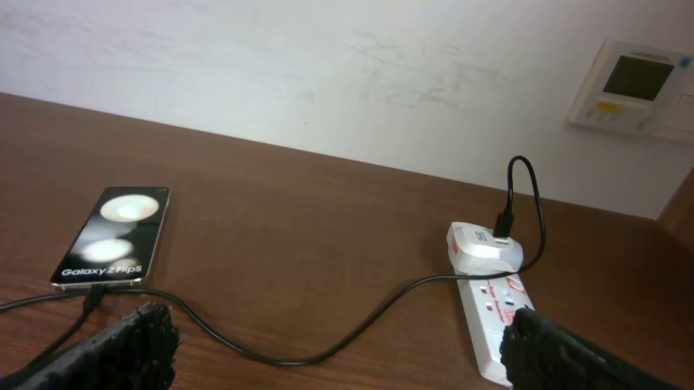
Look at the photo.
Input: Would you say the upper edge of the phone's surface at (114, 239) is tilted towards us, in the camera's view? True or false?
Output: false
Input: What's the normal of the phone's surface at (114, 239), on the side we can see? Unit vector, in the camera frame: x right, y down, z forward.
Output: (0.17, -0.87, -0.47)
